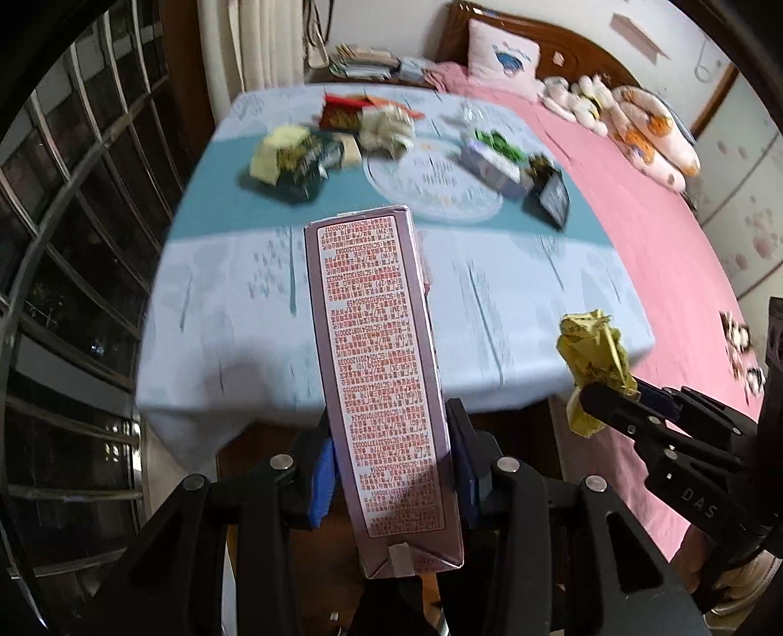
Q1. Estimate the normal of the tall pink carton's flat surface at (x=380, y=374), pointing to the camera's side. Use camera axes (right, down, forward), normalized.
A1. (0.01, -0.12, -0.99)

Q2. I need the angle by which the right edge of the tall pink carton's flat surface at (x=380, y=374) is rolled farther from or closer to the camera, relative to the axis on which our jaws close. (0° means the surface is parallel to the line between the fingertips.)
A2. 1° closer to the camera

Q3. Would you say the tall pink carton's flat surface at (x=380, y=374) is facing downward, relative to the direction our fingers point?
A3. no

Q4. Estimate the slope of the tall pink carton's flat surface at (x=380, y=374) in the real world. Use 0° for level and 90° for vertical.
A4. 21°

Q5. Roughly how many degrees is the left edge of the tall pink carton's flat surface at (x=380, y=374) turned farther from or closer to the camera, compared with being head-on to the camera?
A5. 2° farther from the camera

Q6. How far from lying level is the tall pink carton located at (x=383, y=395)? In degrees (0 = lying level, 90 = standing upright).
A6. 17°

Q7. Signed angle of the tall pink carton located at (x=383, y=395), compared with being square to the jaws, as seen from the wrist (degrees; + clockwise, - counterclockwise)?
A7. -10

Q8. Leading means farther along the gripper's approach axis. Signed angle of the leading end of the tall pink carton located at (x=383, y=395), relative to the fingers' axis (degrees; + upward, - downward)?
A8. 70

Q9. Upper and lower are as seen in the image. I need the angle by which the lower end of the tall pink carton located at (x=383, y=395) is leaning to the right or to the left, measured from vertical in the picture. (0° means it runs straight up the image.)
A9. 9° to the right

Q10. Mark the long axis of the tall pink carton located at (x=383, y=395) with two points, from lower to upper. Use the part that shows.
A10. (x=414, y=576) and (x=355, y=211)

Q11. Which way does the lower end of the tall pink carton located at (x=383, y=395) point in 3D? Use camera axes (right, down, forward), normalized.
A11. (0.16, 0.98, -0.12)

